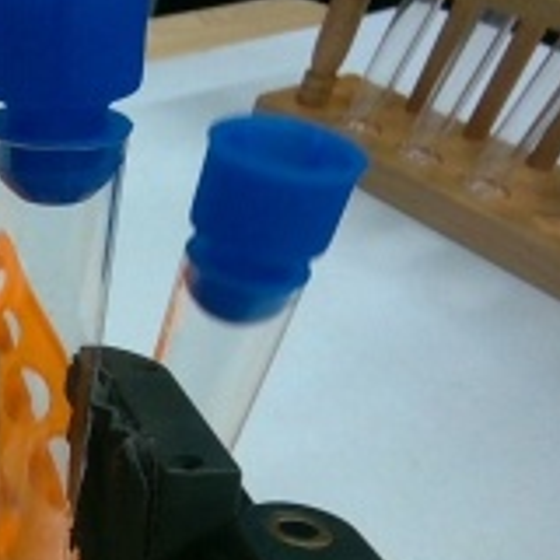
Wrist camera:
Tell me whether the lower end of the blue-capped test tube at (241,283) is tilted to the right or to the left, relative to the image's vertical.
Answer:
Left
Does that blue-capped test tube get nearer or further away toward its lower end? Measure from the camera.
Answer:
Further away
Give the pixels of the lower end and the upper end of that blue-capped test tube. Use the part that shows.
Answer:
(192,434) and (293,119)
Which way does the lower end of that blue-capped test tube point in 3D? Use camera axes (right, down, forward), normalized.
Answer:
(-0.25, 0.78, 0.57)
